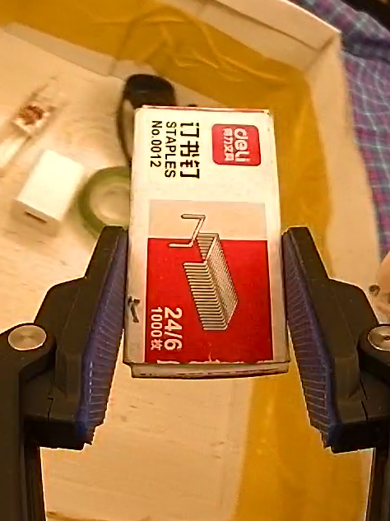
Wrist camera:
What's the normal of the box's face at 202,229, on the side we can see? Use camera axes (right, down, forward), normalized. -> (0.11, -0.27, -0.96)
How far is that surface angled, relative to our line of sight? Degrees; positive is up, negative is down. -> 19
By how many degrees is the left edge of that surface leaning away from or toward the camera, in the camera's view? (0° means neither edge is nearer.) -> 8° toward the camera
